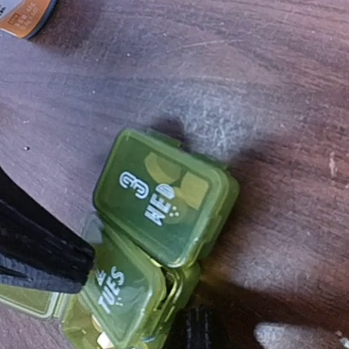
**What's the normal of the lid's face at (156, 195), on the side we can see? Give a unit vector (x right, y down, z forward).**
(-0.52, -0.17, -0.84)

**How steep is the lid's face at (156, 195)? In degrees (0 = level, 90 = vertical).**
4°

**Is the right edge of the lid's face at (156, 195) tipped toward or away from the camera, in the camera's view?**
Toward

